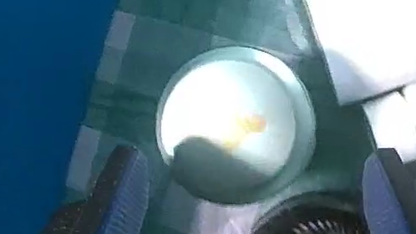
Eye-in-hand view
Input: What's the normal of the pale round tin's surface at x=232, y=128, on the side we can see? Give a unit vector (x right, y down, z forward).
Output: (-0.18, -0.01, -0.98)
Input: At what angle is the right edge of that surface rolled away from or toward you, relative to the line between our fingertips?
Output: 5 degrees toward
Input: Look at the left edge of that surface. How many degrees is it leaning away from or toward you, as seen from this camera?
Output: 8 degrees away
